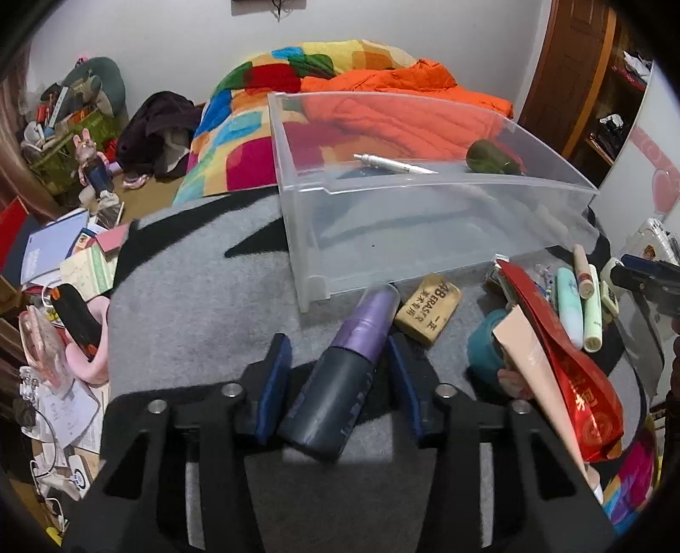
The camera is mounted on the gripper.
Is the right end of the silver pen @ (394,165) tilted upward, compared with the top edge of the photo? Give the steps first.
Ends: right (435,175); left (353,157)
Result: No
